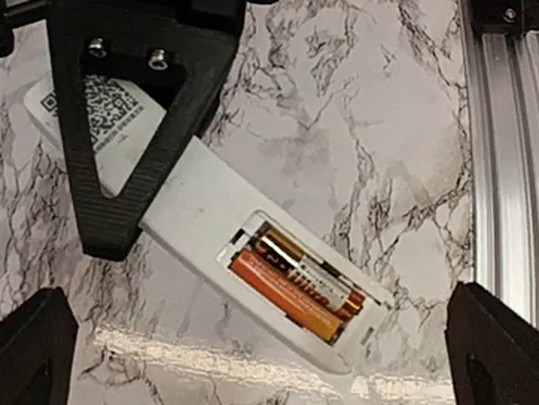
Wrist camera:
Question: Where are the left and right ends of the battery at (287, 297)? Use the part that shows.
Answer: (238, 256) and (337, 336)

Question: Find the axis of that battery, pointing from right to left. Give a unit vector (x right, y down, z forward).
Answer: x=-0.76, y=-0.65, z=-0.02

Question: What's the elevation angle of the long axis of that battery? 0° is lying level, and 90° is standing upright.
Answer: 22°

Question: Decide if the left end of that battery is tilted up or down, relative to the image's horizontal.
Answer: Up

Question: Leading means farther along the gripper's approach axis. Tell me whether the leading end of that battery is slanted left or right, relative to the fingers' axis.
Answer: Left

